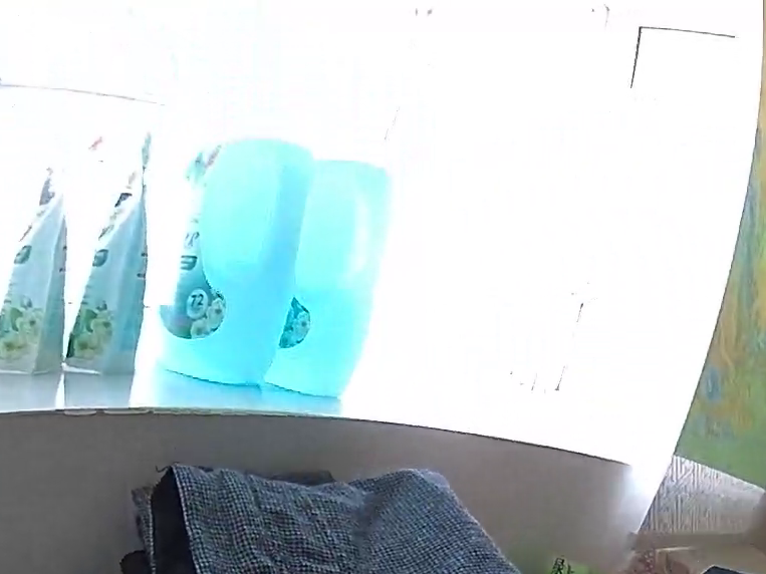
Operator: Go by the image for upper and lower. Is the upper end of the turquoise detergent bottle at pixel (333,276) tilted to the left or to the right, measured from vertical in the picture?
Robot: to the right
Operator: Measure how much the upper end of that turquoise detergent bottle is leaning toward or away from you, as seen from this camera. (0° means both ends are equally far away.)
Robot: 0 deg
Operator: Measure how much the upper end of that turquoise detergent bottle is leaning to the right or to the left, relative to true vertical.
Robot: to the left by 2 deg
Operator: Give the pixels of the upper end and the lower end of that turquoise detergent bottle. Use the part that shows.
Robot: (355,161) and (312,394)
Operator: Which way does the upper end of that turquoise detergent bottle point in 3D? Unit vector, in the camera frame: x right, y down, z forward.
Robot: x=0.20, y=-0.98, z=0.01
